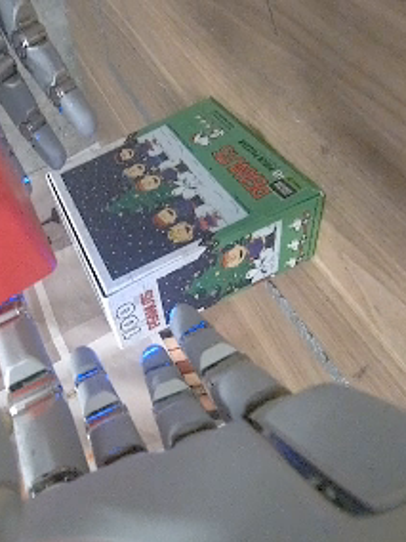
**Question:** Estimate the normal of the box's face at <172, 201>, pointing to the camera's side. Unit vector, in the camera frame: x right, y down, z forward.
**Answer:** (-0.08, -0.70, -0.71)

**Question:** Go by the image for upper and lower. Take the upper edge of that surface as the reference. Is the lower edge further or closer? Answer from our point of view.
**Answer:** Closer

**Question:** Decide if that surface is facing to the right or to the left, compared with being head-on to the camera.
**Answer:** To the left

